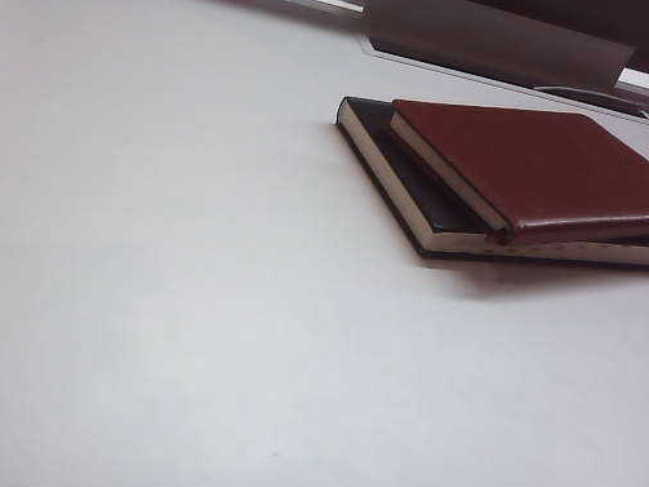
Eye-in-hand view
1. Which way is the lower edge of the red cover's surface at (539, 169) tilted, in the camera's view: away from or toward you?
toward
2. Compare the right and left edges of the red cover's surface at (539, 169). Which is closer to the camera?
left
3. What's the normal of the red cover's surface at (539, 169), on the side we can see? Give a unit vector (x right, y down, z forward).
x=0.32, y=-0.77, z=-0.55
